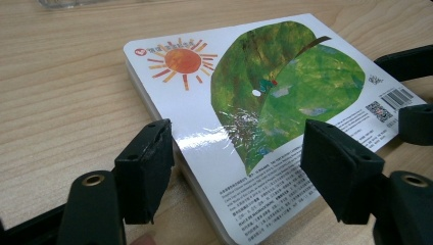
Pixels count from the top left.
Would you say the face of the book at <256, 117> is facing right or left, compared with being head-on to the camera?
right
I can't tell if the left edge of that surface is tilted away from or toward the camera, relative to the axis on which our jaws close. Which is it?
toward
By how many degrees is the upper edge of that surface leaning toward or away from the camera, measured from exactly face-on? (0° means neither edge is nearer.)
away by 36°
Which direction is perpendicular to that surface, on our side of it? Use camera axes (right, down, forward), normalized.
x=0.16, y=-0.54, z=-0.83
